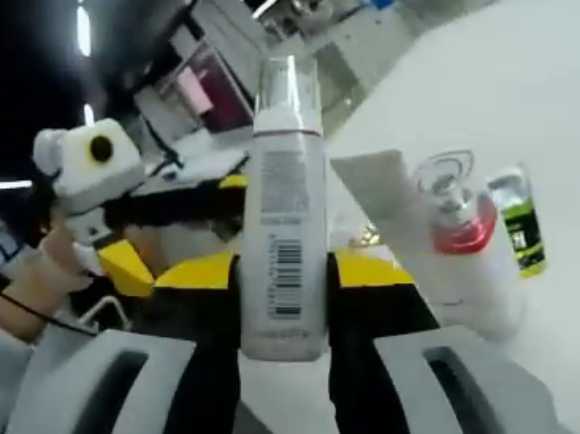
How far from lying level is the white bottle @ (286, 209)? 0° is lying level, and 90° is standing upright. 33 degrees
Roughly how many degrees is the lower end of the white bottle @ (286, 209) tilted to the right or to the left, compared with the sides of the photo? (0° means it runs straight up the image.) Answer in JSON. {"direction": "left", "degrees": 1}
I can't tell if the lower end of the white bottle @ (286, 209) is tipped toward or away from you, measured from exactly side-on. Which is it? Toward
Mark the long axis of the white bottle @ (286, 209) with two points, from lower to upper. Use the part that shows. (282, 360) and (290, 56)
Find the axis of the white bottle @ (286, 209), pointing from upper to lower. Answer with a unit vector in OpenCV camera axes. (-0.02, 0.96, -0.28)
